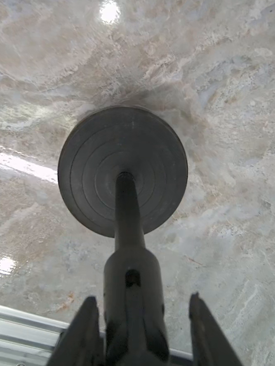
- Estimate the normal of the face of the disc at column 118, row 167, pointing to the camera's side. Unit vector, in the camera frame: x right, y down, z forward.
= (0.12, 0.27, -0.96)
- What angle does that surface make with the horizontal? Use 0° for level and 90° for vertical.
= 9 deg
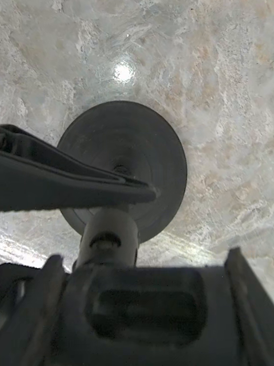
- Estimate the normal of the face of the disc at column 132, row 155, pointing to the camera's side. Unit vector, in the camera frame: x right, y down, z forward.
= (0.07, 0.21, -0.97)
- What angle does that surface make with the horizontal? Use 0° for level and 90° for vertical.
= 2 deg
